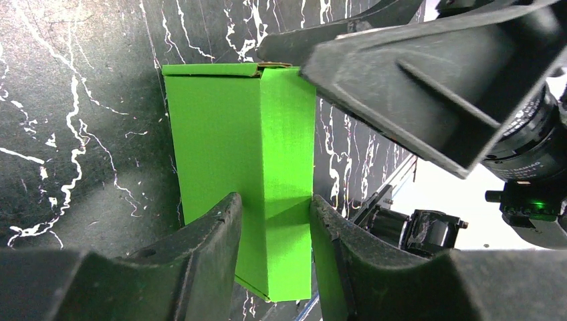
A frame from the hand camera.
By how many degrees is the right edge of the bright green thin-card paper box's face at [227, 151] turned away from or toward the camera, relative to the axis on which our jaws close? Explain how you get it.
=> Normal (right, down, forward): (-0.63, 0.24, -0.73)
Line between the fingertips: (1.00, 0.00, 0.02)
Result: toward the camera by 40 degrees
